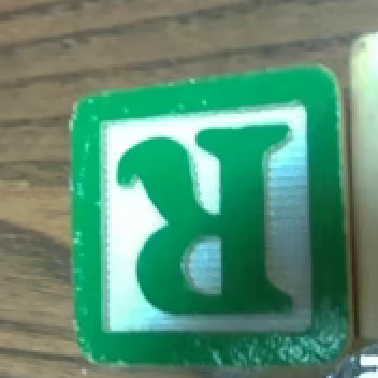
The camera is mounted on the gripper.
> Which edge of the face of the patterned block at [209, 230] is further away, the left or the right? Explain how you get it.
Normal (right, down, forward): [-0.36, -0.16, -0.92]
Result: Left.
